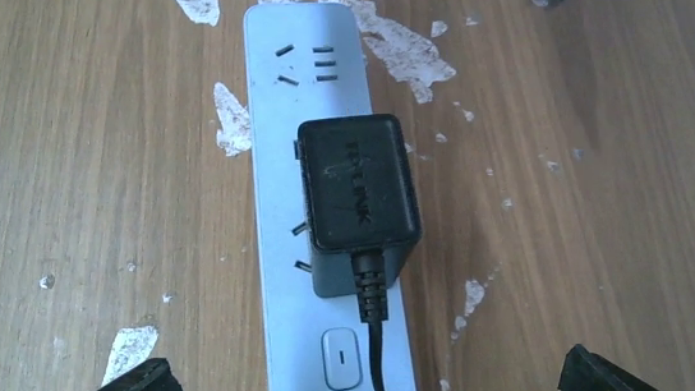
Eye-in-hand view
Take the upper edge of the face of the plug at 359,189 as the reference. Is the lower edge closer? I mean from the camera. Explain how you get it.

Normal (right, down, forward): x=0.01, y=-0.36, z=-0.93
Result: yes

